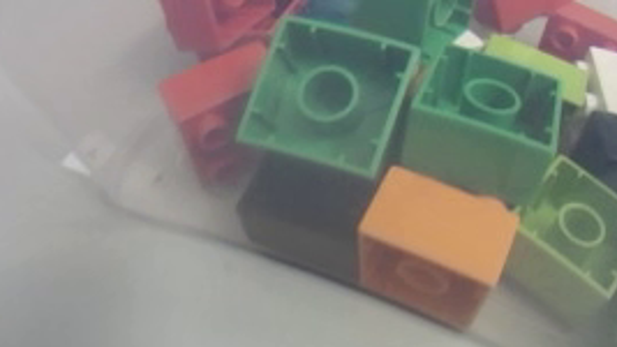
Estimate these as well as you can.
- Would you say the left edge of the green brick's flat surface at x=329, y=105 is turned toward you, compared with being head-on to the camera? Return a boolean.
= false
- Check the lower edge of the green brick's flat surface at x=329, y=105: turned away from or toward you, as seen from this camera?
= away
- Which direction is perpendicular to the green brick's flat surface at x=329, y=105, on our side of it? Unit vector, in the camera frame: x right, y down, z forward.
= (-0.46, 0.75, -0.48)
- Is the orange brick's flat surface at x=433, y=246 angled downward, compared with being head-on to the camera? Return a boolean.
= true
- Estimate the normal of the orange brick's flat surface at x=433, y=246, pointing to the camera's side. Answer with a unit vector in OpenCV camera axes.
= (-0.47, 0.75, -0.47)
